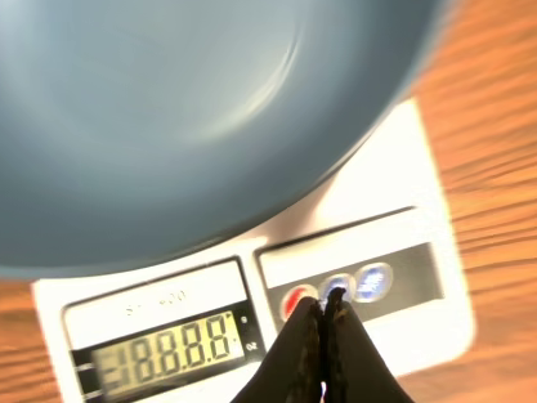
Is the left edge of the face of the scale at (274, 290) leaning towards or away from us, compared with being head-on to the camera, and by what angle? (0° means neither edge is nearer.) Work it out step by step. Normal (right, down, forward): [-0.05, 0.06, -1.00]
Result: away from us by 2 degrees
